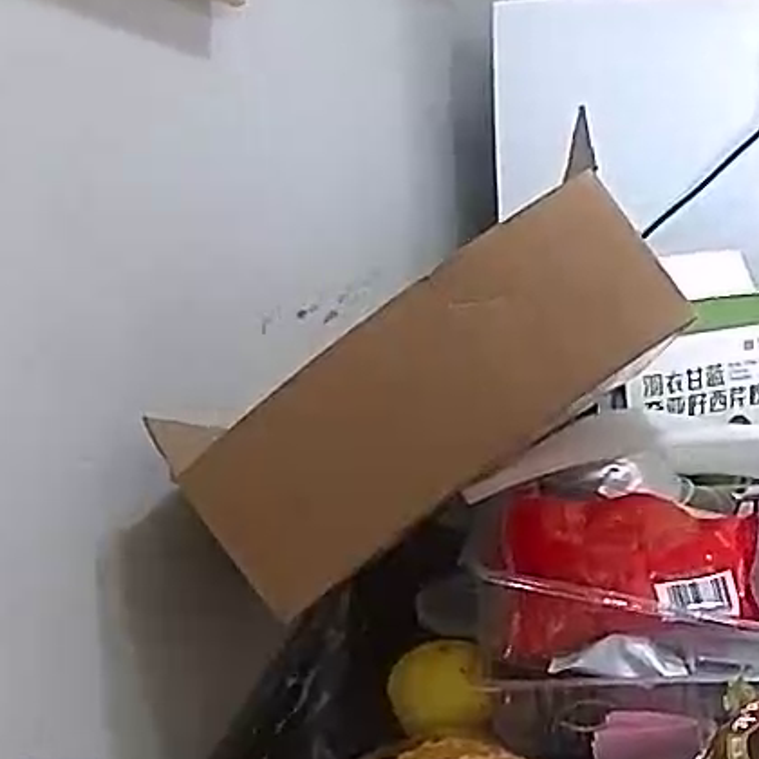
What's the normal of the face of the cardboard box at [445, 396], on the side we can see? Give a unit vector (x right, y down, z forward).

[-0.05, -0.02, -1.00]

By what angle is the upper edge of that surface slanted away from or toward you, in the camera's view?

0 degrees

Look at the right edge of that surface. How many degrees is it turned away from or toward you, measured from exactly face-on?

0 degrees

